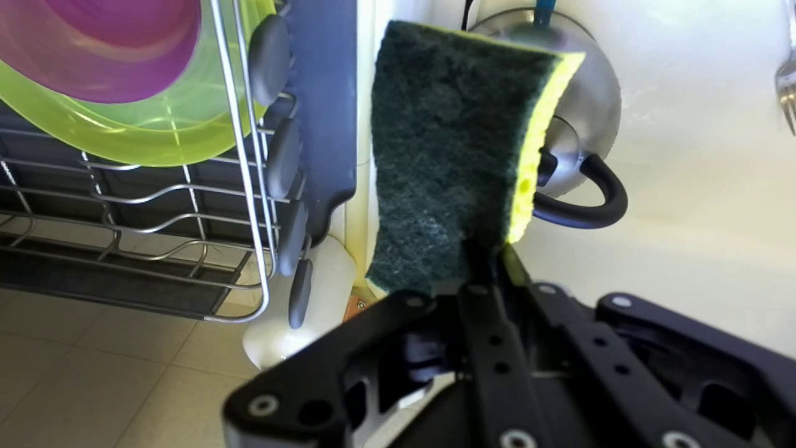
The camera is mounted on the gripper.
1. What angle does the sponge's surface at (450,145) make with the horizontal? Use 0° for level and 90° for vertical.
21°
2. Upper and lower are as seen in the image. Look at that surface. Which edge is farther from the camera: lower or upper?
The lower edge
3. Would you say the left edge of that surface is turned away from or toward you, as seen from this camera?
Away from me
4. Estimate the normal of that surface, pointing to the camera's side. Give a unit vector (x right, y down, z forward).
x=-0.48, y=0.41, z=-0.77
